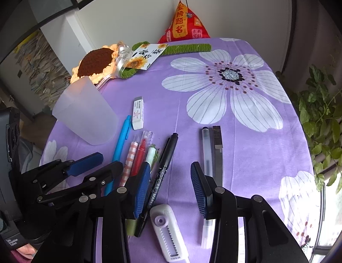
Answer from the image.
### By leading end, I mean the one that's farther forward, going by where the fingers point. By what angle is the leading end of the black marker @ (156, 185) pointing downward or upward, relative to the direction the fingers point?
Upward by 50 degrees

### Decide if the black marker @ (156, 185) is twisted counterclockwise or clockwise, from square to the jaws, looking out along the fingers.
Clockwise

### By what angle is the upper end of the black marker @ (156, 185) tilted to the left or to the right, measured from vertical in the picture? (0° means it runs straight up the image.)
To the right by 21 degrees

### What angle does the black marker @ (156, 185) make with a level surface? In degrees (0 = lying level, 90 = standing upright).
2 degrees

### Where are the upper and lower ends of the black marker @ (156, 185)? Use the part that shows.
(176, 133) and (136, 236)

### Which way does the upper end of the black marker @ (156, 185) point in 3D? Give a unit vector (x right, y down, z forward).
[0.33, -0.85, 0.40]

